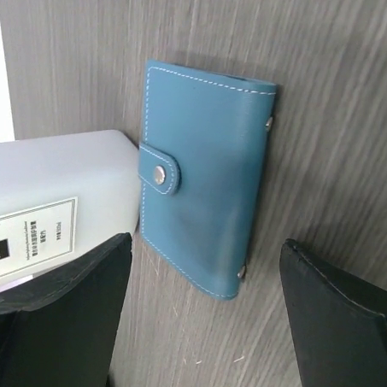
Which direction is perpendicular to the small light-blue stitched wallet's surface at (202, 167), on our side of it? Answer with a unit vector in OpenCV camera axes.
x=-0.74, y=0.22, z=-0.63
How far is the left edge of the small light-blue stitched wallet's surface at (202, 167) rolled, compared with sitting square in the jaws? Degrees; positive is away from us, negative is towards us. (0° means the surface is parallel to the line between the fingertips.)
45
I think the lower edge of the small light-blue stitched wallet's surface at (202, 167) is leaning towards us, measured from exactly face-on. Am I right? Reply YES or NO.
NO
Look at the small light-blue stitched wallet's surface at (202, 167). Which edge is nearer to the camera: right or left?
right
